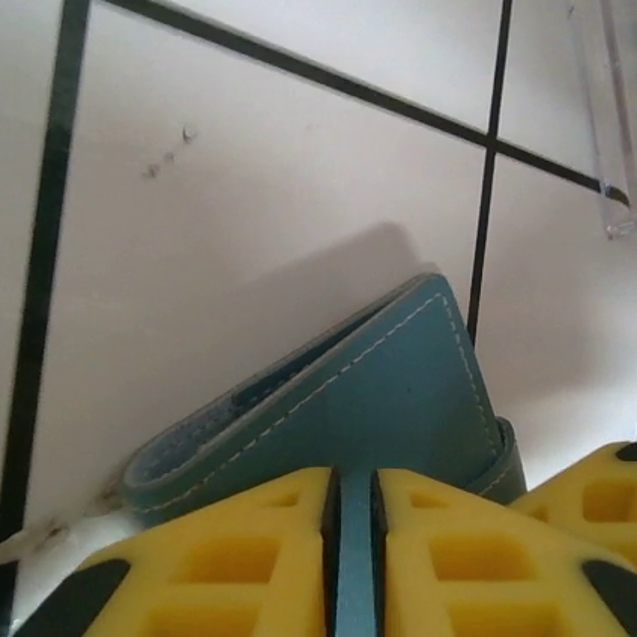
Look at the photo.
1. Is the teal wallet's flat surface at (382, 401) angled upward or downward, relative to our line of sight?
down
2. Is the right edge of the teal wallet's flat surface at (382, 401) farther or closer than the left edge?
farther
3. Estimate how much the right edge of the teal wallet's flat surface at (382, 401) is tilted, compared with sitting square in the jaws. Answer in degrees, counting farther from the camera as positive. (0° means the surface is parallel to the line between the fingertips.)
38
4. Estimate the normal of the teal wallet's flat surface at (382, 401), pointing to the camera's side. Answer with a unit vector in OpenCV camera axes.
(0.57, 0.07, -0.82)
